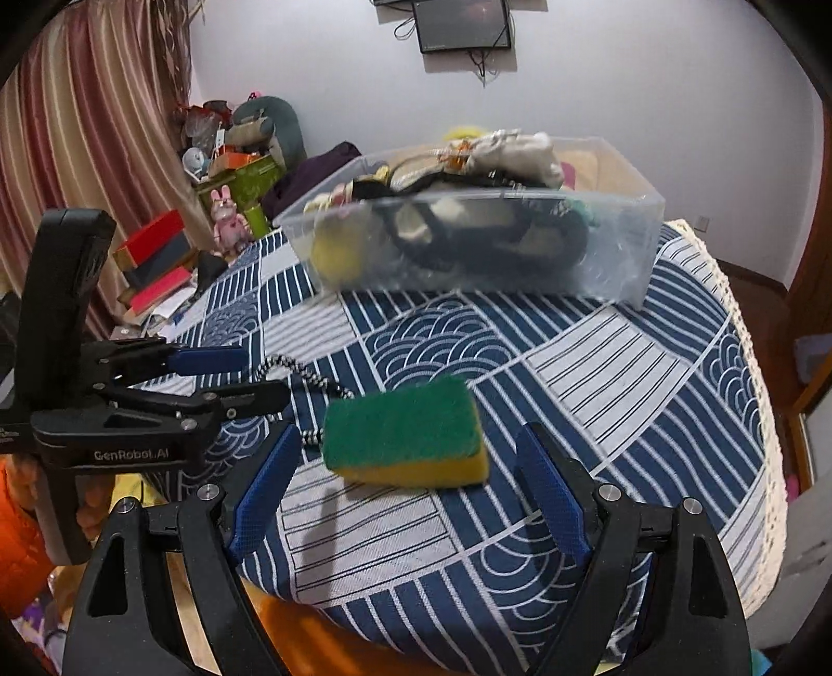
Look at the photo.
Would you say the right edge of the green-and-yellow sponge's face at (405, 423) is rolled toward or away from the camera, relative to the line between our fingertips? Toward
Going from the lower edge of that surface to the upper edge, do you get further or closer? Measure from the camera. Further
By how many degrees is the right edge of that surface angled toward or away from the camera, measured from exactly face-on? 17° toward
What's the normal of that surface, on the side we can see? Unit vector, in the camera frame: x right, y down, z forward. x=-0.24, y=-0.64, z=-0.73
